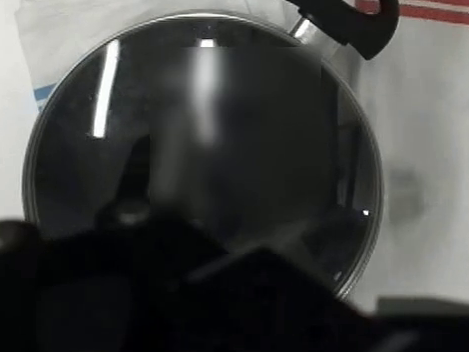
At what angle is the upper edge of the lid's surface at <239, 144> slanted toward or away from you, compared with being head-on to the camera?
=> 16° toward
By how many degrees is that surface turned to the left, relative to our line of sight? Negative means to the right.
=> 5
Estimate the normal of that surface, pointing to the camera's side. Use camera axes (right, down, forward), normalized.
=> [-0.09, 0.31, -0.95]
